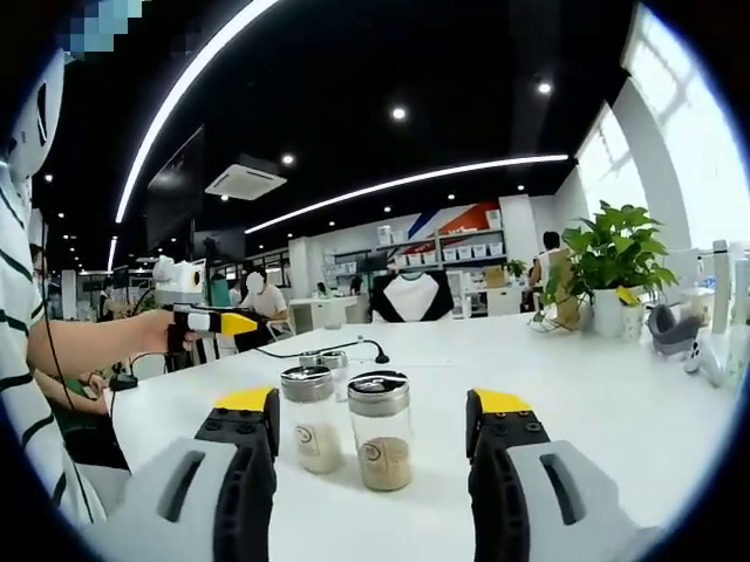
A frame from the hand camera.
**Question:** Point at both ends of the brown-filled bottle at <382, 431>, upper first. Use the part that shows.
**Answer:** <376, 371> and <389, 491>

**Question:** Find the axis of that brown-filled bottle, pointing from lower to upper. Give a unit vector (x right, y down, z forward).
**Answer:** (-0.10, -0.99, 0.06)

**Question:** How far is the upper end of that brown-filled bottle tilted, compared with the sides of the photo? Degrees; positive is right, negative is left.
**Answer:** -7

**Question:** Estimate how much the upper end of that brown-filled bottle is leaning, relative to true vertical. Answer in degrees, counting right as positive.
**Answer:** 0

